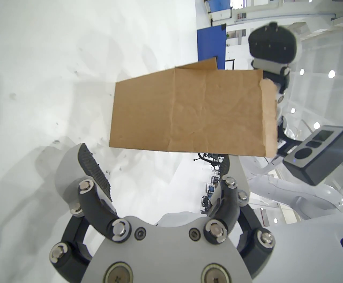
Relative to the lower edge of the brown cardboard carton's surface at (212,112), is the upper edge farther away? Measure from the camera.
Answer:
Yes.
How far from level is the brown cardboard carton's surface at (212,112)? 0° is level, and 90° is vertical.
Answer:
79°.
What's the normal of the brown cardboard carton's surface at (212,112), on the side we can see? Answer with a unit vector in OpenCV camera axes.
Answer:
x=-0.16, y=-0.08, z=-0.98
